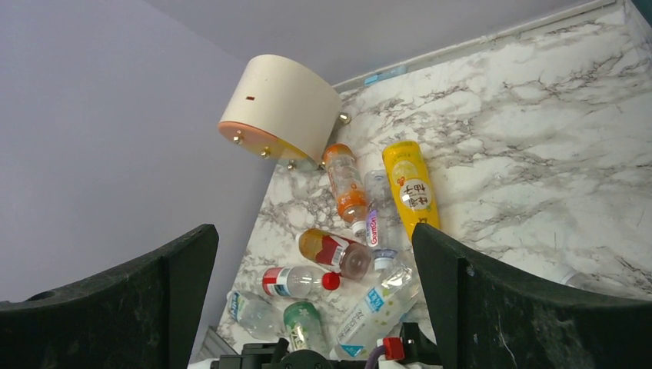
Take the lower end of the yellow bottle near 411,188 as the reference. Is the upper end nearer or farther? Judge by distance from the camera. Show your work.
Ends: upper 397,142; lower 425,236
Axis, lower to upper (right, down, forward): x=-0.14, y=-0.87, z=0.48
Result: farther
